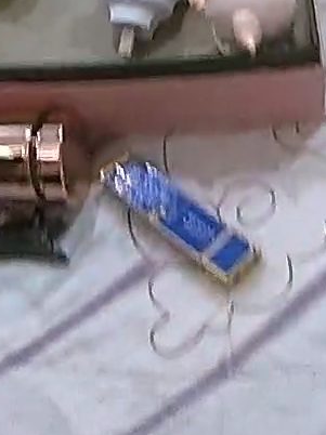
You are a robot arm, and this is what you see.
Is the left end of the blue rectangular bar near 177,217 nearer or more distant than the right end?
More distant.
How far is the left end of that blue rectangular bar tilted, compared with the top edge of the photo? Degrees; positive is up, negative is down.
39
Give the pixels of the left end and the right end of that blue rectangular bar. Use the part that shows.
110,160 and 246,271
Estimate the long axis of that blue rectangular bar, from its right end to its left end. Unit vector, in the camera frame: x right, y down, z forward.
x=-0.69, y=-0.62, z=0.38
